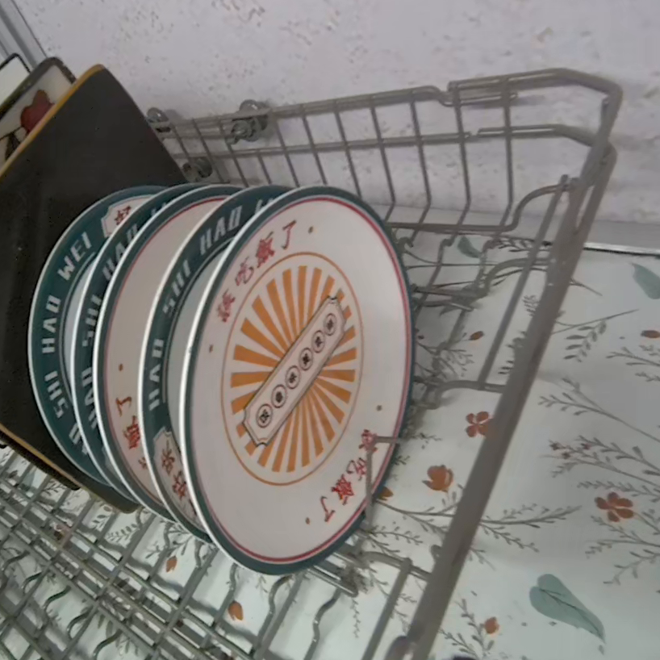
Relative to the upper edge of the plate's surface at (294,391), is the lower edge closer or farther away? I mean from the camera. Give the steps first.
Normal (right, down, forward): [0.81, 0.10, -0.58]
Result: Farther away
